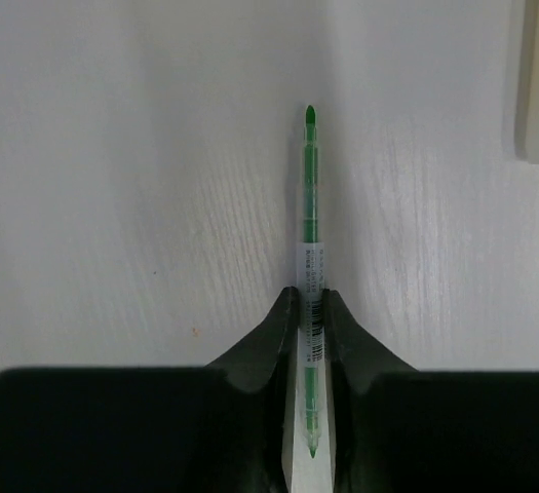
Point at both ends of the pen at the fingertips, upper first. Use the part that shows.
[309, 106] and [312, 457]
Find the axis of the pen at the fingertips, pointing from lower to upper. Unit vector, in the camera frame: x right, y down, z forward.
[-0.02, -0.99, -0.17]
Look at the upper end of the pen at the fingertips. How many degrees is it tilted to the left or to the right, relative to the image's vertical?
0 deg
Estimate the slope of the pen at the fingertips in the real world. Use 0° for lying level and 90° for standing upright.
4 deg
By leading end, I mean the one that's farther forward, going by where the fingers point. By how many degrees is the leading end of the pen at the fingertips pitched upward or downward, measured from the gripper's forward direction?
51 deg up
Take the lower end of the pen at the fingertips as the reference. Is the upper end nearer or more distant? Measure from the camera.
nearer
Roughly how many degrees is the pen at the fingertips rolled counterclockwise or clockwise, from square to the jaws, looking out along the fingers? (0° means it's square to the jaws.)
1 deg CCW
